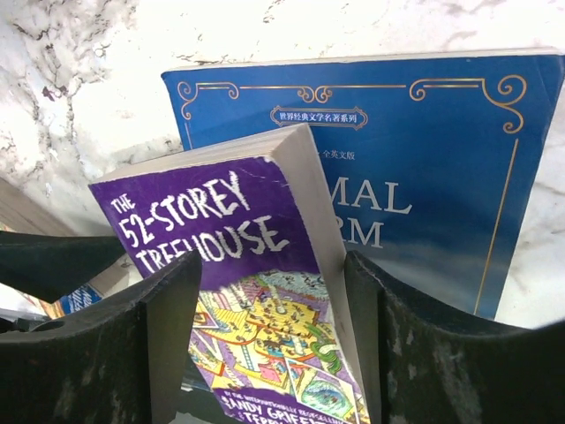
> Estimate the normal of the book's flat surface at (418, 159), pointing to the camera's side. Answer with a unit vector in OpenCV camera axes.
[-0.45, 0.49, -0.75]
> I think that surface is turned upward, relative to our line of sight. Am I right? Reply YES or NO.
NO
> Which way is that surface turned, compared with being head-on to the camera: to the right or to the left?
To the left
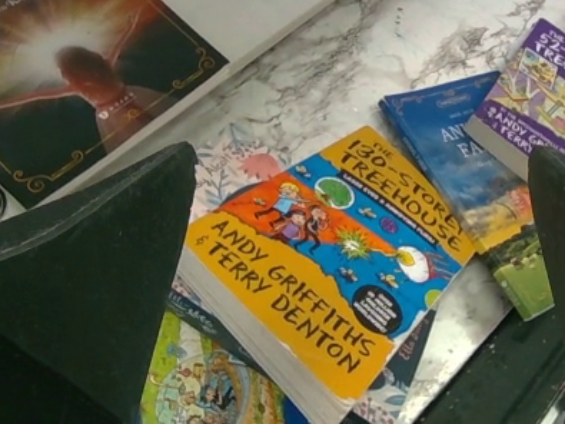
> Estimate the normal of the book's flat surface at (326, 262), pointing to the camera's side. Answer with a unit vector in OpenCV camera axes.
[0.31, -0.64, -0.70]
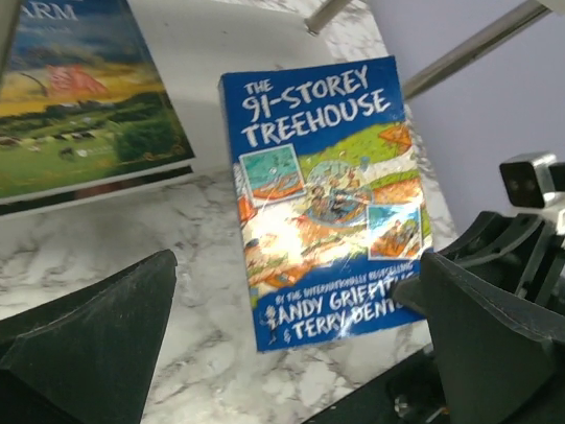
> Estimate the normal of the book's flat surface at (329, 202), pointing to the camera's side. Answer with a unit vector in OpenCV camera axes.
[0.02, -0.20, -0.98]
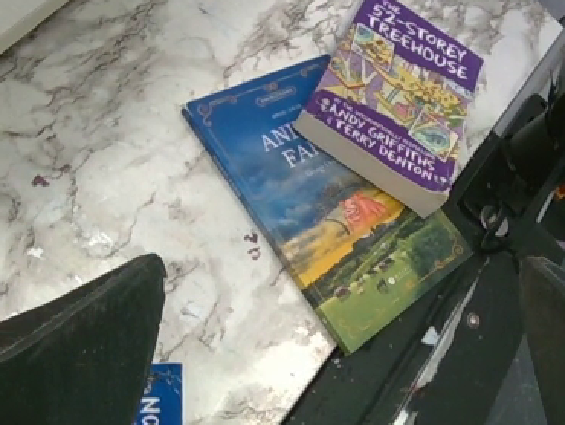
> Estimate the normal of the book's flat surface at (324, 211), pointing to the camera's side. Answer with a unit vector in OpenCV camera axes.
[0.36, -0.38, -0.85]
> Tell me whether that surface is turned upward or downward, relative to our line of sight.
Upward
